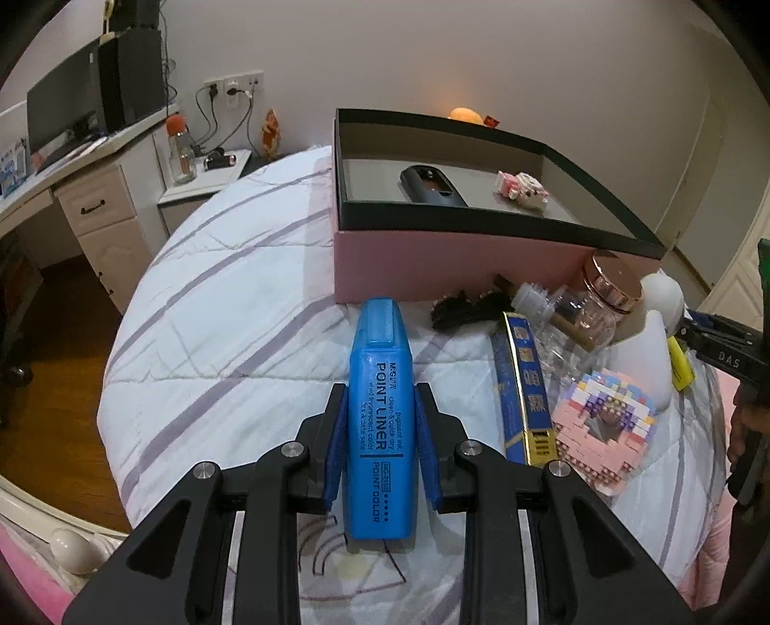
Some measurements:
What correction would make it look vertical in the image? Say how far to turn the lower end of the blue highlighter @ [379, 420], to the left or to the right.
0°
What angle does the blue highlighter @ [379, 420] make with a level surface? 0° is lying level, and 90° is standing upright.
9°
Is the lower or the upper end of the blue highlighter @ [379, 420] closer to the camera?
The lower end
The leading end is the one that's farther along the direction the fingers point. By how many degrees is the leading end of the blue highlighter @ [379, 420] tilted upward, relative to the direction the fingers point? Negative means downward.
43
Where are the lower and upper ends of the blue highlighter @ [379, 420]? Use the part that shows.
[378, 539] and [380, 298]
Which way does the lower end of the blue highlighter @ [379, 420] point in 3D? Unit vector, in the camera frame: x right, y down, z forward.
(0.01, 0.84, -0.54)
